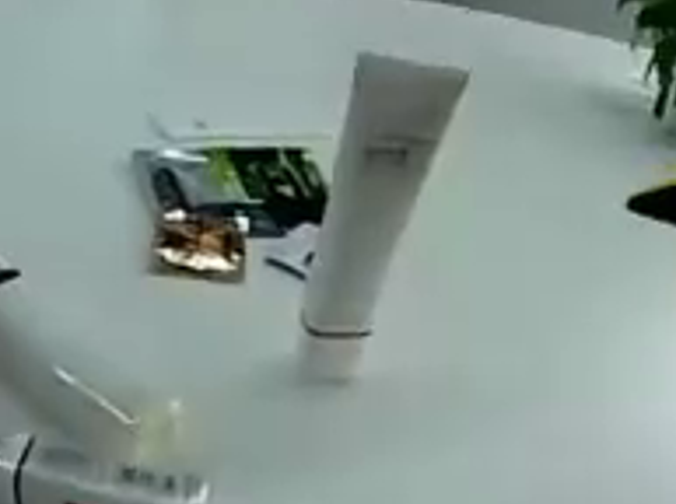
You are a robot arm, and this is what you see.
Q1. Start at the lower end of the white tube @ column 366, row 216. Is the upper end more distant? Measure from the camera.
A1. No.

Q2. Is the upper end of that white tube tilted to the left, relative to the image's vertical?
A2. No.

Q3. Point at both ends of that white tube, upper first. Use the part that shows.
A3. column 414, row 56 and column 318, row 377

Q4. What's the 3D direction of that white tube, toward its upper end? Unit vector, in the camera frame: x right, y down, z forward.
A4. [0.24, -0.84, -0.48]

